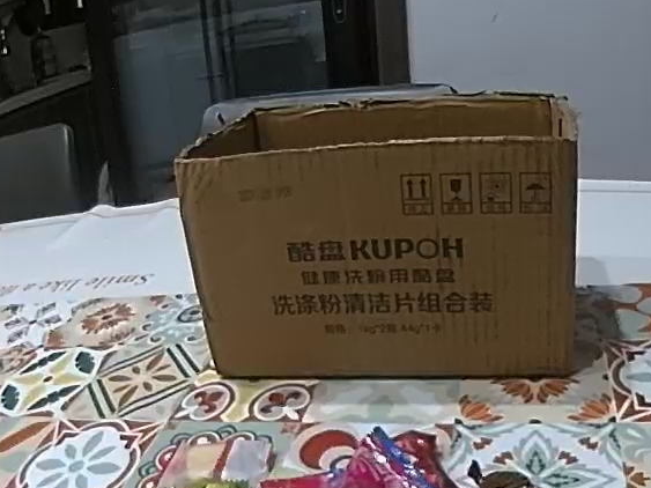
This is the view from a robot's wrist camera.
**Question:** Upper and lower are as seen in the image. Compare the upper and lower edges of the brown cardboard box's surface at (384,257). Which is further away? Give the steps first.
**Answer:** Normal (right, down, forward): [-0.24, 0.39, -0.89]
Result: lower

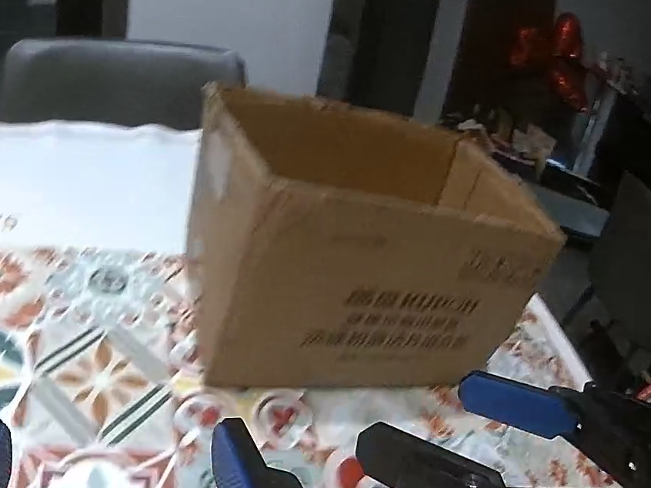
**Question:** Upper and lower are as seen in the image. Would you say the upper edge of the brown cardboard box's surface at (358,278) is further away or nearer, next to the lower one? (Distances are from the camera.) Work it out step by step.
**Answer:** Normal (right, down, forward): [0.30, 0.60, -0.74]
Result: nearer

